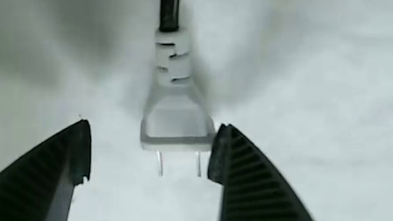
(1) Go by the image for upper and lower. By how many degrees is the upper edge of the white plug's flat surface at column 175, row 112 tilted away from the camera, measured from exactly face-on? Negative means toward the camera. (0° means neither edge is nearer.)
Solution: -17
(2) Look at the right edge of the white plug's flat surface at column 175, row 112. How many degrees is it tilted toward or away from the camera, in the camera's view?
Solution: 4 deg away from the camera
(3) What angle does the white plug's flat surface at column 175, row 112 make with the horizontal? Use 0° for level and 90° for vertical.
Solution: 21 deg
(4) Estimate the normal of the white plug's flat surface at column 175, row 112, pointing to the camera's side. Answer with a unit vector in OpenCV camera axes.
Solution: (0.11, 0.28, -0.95)
